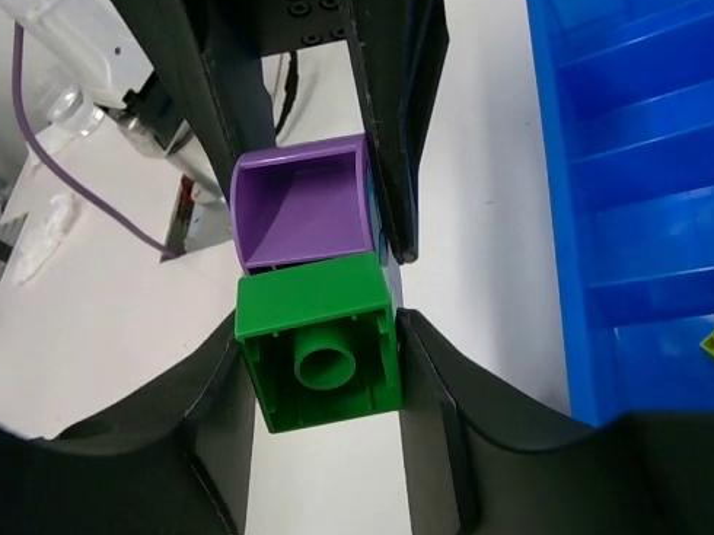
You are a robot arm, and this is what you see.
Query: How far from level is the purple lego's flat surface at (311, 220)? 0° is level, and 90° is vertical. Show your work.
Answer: Normal (right, down, forward): [-0.22, -0.54, -0.81]
Up: [-0.52, -0.44, -0.73]
Result: 19°.
